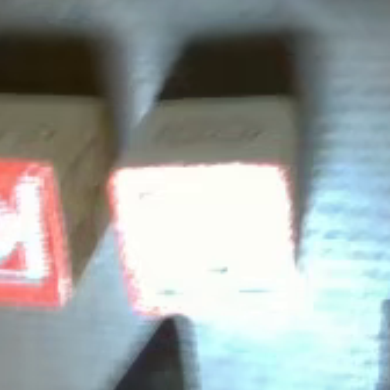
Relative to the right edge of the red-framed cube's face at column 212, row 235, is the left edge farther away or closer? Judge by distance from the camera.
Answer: Farther away.
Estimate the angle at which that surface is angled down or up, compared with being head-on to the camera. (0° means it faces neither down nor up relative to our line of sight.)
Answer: Down by 31°.
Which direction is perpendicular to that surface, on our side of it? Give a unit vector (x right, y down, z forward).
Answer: x=-0.17, y=0.47, z=-0.87
